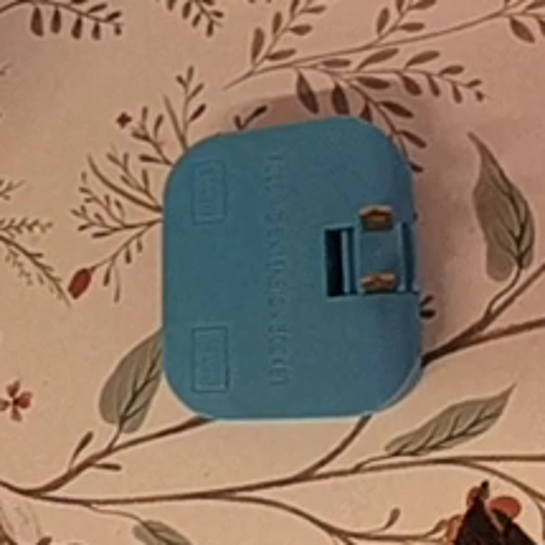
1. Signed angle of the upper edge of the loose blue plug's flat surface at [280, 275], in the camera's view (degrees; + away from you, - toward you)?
7
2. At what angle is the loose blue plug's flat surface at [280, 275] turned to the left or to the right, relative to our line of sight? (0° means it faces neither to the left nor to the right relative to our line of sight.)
21 degrees to the left
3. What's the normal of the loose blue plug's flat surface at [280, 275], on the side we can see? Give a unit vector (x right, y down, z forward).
x=-0.37, y=-0.12, z=-0.92
